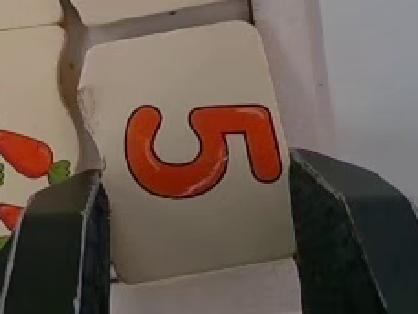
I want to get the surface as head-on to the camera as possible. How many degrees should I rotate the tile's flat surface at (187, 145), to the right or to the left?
Turn it 2° to the left.
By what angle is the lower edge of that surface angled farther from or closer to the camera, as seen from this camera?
7° closer to the camera.
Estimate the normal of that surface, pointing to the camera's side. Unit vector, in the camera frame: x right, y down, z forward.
[0.07, -0.10, -0.99]
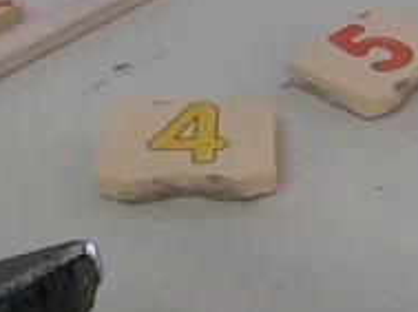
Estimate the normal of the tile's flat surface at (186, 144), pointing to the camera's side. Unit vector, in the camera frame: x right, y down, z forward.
[-0.06, -0.81, -0.58]
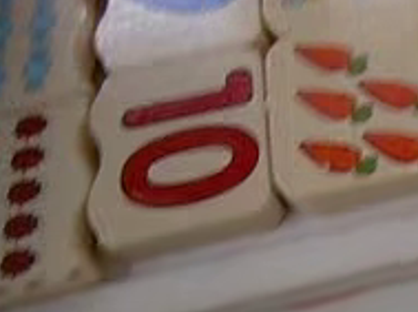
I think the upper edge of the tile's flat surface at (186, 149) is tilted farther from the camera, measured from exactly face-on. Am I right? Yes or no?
Yes.
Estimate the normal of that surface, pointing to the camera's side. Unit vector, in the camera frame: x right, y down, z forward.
[-0.43, -0.64, -0.64]
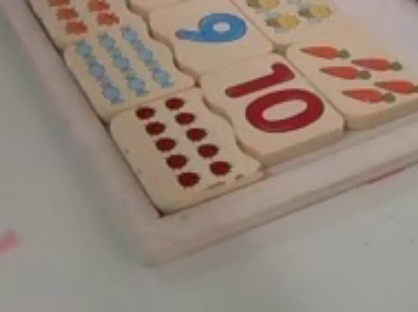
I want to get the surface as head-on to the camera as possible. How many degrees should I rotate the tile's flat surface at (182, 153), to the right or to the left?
Turn it 5° to the right.
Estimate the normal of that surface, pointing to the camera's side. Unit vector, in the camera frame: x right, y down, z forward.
[-0.04, -0.71, -0.70]
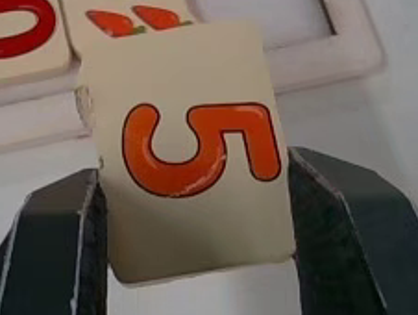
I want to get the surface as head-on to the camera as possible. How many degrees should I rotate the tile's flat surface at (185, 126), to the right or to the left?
Turn it 3° to the left.
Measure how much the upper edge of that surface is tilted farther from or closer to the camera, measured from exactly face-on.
16° farther from the camera.
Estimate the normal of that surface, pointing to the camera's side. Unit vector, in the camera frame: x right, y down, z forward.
[0.08, -0.23, -0.97]
